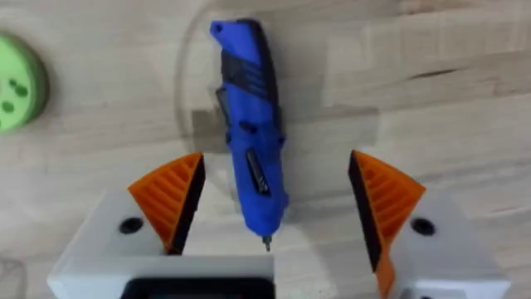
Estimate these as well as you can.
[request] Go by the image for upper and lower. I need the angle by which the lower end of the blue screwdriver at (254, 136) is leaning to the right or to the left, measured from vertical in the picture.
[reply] 7° right
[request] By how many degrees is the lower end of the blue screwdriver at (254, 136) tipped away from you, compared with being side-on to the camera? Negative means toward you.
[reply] 13
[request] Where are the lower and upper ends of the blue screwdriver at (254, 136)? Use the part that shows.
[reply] (268, 251) and (240, 18)
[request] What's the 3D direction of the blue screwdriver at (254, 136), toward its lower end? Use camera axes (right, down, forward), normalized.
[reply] (0.11, 0.96, 0.25)
